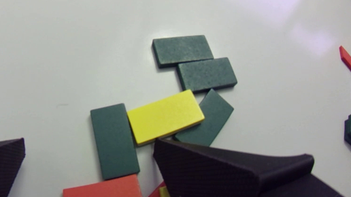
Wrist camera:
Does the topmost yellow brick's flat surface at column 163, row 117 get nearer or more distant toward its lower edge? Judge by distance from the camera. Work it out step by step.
Normal (right, down, forward): x=0.13, y=-0.37, z=-0.92
Result: Nearer.
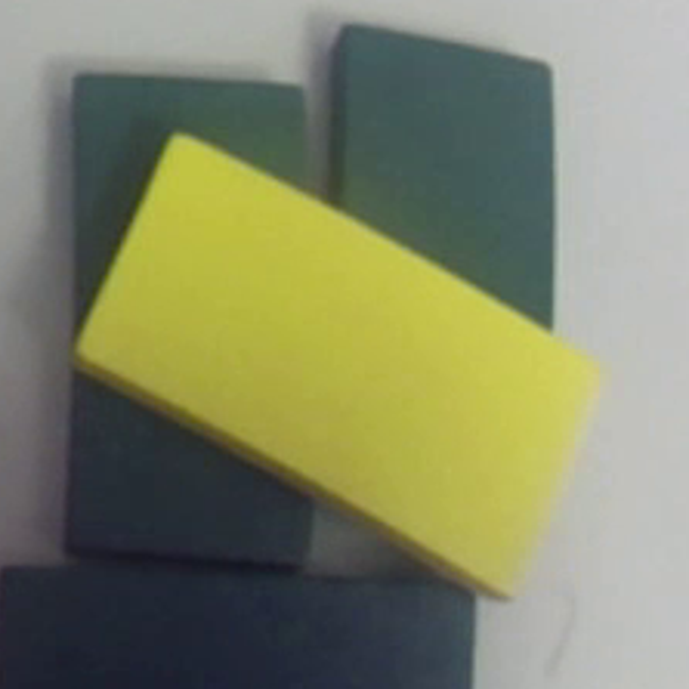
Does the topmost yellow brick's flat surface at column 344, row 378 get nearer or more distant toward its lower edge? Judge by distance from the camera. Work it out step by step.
Normal (right, down, forward): x=0.19, y=-0.22, z=-0.96
Result: Nearer.
